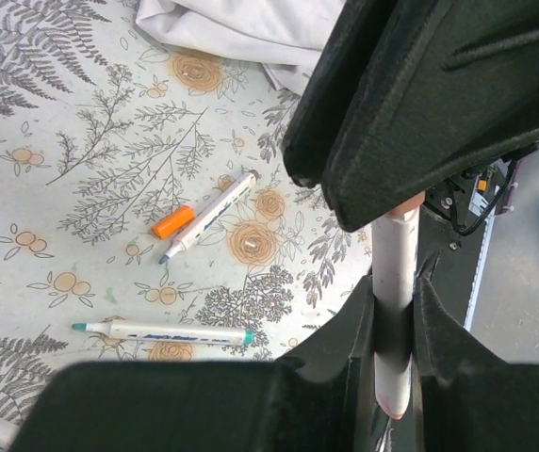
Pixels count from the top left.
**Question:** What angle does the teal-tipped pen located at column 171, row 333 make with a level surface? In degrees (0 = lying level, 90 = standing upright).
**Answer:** 1 deg

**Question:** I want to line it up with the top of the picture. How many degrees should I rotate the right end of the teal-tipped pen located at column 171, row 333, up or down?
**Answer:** turn it 3 deg up

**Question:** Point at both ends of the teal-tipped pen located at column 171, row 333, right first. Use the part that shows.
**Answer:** column 254, row 338 and column 71, row 327

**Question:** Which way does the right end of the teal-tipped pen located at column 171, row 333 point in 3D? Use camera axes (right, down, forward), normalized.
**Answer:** [0.95, 0.20, 0.23]

